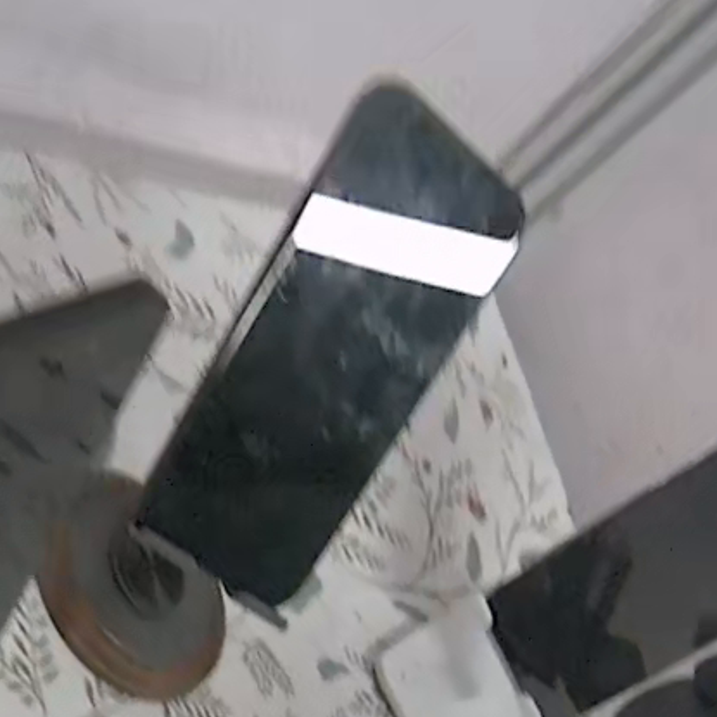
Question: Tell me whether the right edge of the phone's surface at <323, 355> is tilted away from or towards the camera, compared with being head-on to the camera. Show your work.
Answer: Normal (right, down, forward): [0.35, 0.18, -0.92]
Result: away from the camera

